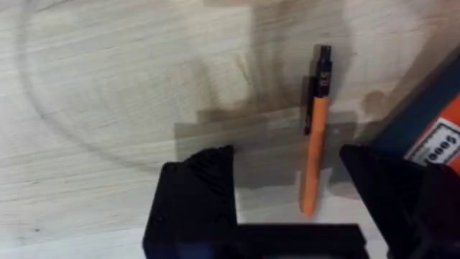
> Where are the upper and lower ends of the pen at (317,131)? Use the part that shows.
(326,45) and (308,216)
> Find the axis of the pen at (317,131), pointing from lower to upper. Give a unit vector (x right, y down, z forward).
[-0.06, -0.89, -0.45]
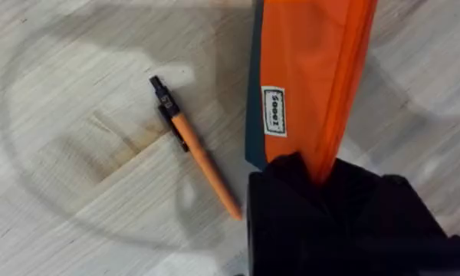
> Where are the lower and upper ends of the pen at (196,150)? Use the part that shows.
(239,219) and (150,78)
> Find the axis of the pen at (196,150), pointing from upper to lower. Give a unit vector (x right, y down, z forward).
[0.47, 0.83, 0.31]
